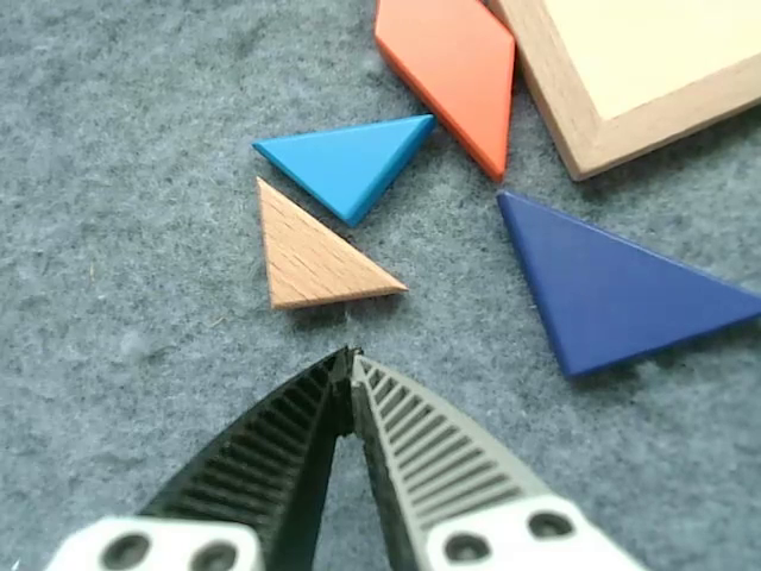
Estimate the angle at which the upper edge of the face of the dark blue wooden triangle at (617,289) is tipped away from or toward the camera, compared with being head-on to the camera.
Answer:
5° away
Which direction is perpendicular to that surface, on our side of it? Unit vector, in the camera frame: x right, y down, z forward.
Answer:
(-0.15, -0.09, -0.98)
